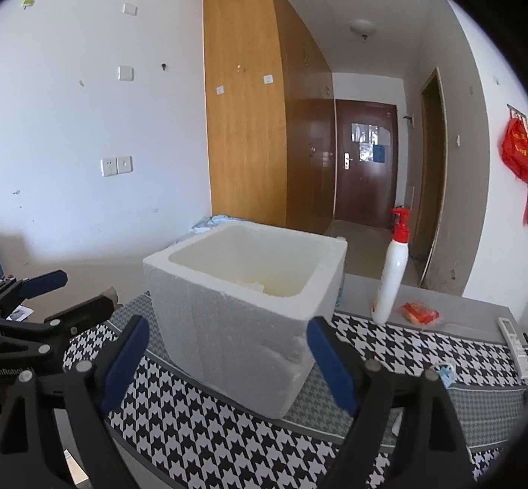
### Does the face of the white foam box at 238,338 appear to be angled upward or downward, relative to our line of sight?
Downward

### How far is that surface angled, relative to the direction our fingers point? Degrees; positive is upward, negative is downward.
-11

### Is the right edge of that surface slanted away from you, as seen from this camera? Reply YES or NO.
NO

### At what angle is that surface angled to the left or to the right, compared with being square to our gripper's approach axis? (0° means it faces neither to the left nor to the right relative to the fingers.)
35° to the left

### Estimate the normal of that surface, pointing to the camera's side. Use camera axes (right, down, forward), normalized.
(-0.44, 0.32, -0.84)

